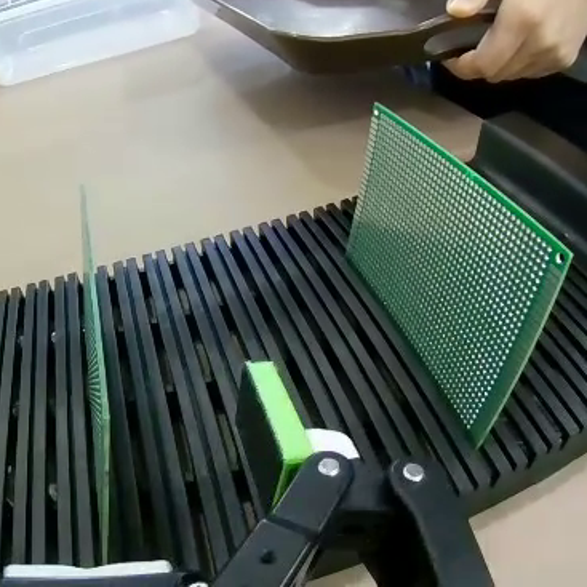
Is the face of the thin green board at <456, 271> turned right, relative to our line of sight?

No.

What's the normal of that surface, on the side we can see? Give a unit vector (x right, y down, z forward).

x=-0.93, y=0.07, z=-0.37

